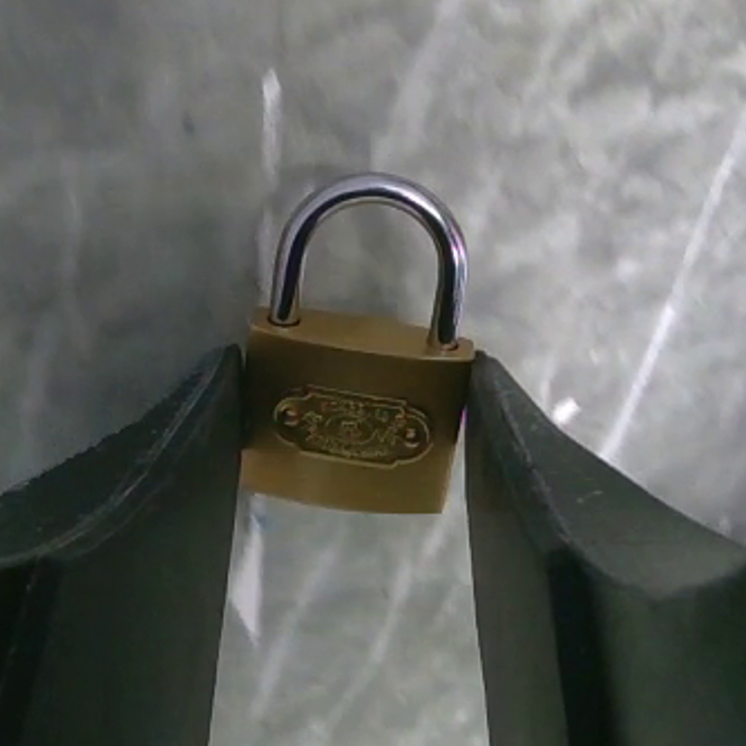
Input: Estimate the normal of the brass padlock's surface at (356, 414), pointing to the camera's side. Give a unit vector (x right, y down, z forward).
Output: x=-0.04, y=0.51, z=-0.86
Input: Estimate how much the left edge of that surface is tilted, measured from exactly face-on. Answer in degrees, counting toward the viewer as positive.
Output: -4
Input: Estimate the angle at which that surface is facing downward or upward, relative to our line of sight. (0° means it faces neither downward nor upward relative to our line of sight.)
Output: 33° downward
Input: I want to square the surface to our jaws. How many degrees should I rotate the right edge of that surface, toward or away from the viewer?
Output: 0°
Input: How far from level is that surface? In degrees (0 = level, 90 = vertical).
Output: 37°
